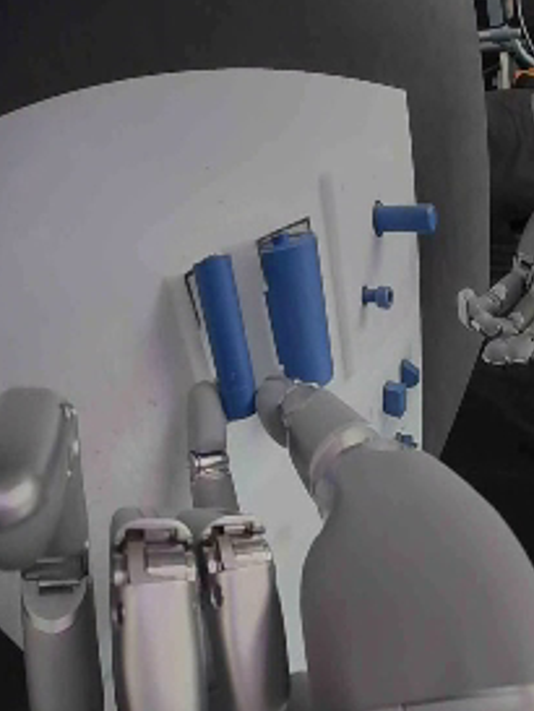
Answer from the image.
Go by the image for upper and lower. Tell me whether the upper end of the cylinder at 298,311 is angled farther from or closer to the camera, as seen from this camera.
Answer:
Closer.
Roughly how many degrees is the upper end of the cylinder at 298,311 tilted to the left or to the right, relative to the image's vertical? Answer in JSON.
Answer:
{"direction": "left", "degrees": 10}
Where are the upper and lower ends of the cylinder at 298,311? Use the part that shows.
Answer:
285,233 and 311,387
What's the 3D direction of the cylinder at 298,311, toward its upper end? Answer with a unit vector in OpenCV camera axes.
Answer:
(-0.24, -0.89, -0.39)
